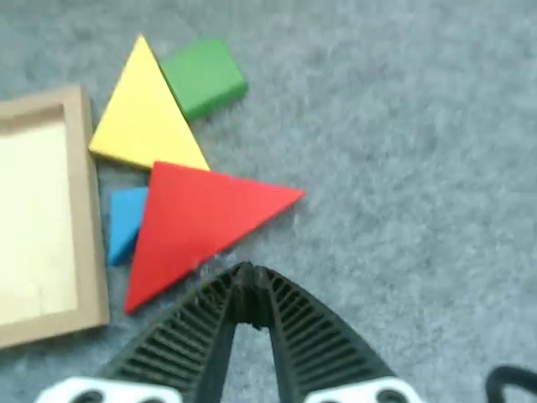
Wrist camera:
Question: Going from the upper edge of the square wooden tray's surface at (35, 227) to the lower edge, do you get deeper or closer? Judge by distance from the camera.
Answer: Closer.

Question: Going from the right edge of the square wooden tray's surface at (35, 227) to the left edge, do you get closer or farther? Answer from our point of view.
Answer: Farther.

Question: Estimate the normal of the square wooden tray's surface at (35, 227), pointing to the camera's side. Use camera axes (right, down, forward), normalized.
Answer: [-0.10, -0.29, -0.95]

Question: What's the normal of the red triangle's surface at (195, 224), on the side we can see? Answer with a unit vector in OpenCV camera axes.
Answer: [0.02, -0.05, -1.00]

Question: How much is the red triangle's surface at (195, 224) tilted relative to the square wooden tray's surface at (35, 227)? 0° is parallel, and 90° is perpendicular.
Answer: 15°.

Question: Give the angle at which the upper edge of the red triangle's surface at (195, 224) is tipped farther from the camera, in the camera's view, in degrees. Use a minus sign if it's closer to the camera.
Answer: 0

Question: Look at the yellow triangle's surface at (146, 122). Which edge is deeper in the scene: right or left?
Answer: The left edge.

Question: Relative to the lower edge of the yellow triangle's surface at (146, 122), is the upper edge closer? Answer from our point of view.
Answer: No.

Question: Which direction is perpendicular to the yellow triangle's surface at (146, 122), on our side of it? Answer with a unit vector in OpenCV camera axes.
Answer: [-0.10, -0.29, -0.95]

